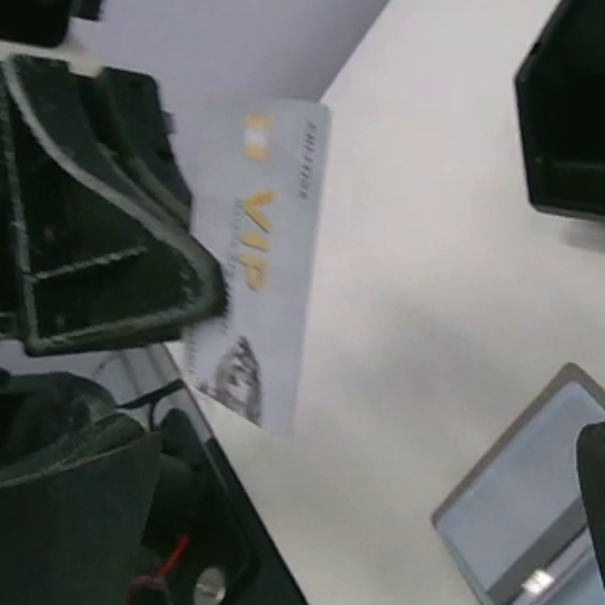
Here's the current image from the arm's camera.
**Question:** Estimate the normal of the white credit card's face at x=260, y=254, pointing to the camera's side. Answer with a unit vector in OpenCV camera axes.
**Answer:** (-0.76, 0.03, -0.65)

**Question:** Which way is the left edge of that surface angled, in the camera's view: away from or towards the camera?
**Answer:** away from the camera

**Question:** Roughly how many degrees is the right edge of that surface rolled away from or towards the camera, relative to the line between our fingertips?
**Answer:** towards the camera by 44°

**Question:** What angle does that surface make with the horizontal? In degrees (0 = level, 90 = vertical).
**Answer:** 30°

